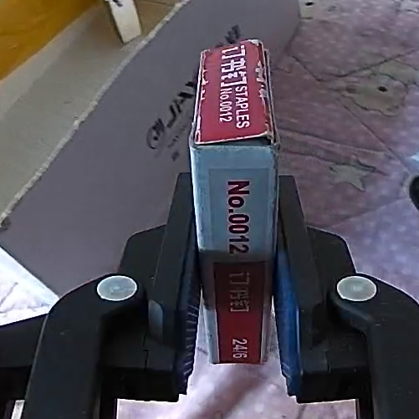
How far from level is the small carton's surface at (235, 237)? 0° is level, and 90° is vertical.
73°.
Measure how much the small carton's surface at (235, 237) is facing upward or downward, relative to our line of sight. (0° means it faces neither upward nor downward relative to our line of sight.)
Downward by 43°.
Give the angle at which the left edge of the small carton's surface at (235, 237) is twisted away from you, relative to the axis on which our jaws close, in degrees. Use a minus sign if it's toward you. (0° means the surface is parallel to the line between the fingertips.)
1
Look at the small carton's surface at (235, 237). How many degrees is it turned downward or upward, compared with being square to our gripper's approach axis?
Downward by 8°.
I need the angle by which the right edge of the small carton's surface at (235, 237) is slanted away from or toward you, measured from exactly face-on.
0°.
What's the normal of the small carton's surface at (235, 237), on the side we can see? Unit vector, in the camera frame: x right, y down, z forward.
(-0.05, 0.64, -0.76)
